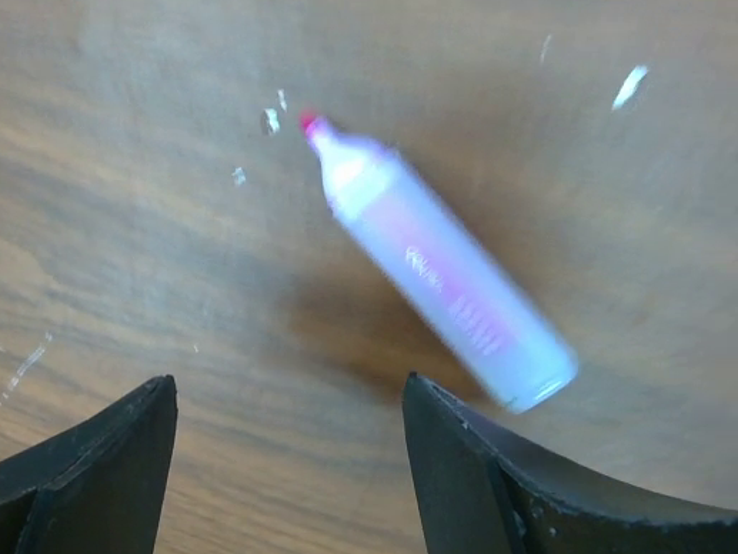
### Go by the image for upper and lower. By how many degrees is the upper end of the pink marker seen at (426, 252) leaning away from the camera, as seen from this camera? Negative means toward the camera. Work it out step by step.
Ends: upper (305, 114); lower (551, 396)
Axis, lower to upper (right, down, forward): [-0.65, -0.76, 0.09]
Result: 4

